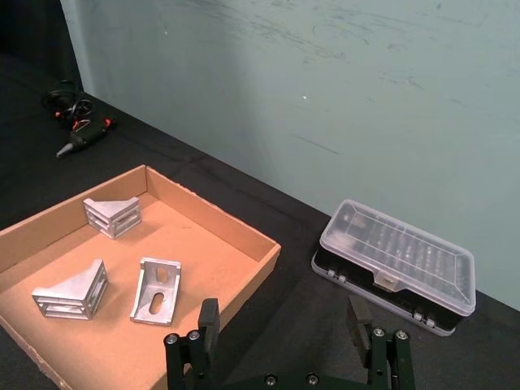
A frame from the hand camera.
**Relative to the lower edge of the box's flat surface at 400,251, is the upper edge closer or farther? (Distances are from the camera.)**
Farther.

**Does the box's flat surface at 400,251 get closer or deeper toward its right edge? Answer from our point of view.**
Deeper.

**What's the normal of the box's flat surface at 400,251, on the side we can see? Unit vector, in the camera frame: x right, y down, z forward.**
x=0.15, y=-0.76, z=-0.63

